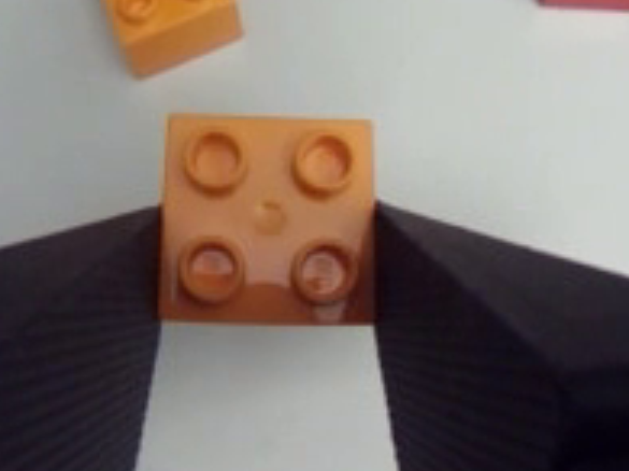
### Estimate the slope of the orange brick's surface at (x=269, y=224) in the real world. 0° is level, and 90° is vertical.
10°

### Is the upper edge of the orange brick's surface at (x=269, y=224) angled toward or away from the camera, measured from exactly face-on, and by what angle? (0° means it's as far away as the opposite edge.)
9° away

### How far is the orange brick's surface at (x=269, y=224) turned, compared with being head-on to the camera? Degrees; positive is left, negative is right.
-2

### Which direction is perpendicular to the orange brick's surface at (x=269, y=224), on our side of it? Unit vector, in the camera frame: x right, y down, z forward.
x=0.10, y=-0.13, z=-0.99

